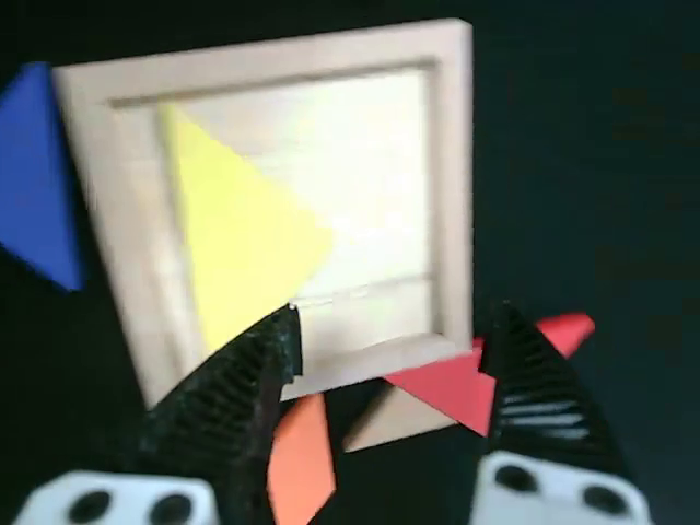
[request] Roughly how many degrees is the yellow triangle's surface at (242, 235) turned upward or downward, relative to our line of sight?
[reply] downward by 15 deg
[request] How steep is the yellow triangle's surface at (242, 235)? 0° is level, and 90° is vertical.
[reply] 1 deg
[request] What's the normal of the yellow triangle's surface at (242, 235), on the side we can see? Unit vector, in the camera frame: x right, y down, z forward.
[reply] x=0.29, y=0.30, z=-0.91
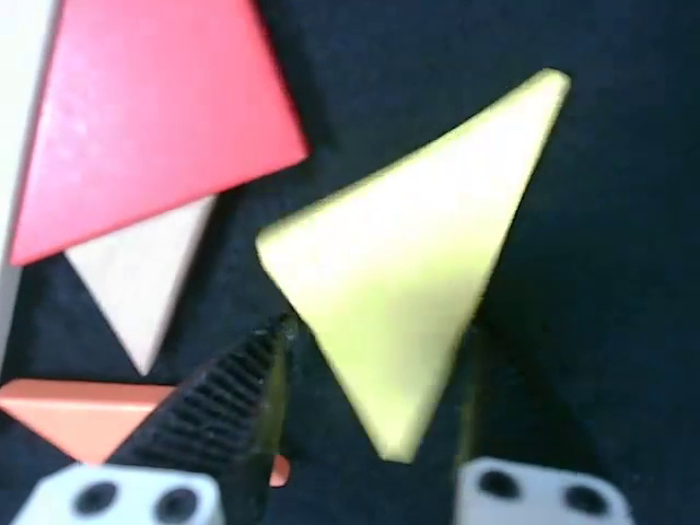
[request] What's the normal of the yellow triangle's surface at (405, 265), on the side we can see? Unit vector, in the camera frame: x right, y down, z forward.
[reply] x=-0.01, y=0.42, z=-0.91
